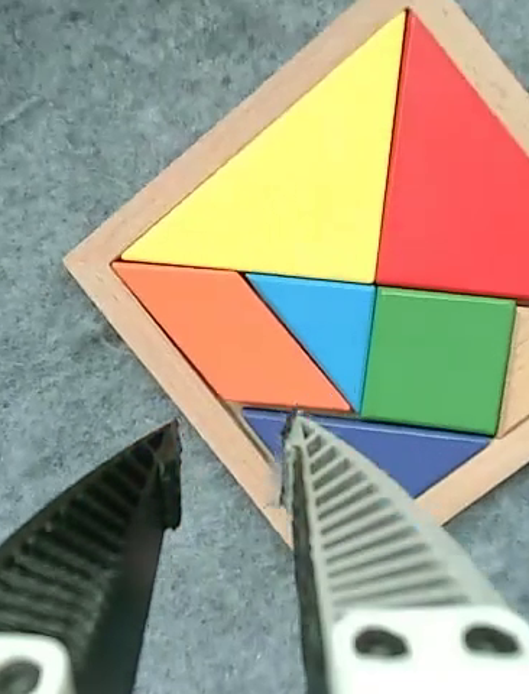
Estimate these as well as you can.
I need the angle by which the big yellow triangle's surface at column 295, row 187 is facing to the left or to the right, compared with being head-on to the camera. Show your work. Normal (right, down, forward): (-0.05, 0.08, -1.00)
Result: 0 deg
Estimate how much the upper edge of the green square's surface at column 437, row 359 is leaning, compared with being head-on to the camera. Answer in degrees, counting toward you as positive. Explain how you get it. Normal (right, down, forward): (-0.03, 0.07, -1.00)
Result: 5
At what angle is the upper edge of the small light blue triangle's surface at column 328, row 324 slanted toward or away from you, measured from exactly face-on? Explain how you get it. Normal (right, down, forward): (-0.04, 0.06, -1.00)
Result: 2 deg toward me
